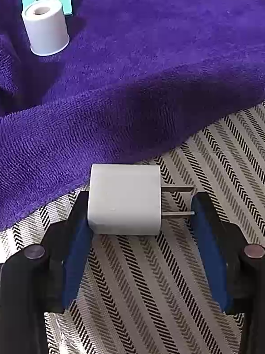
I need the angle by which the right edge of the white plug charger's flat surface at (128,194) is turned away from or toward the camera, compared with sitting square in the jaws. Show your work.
Normal (right, down, forward): (0.01, -0.35, -0.94)
Line between the fingertips: (1.00, 0.01, -0.02)
Result: Away from the camera by 1 deg.
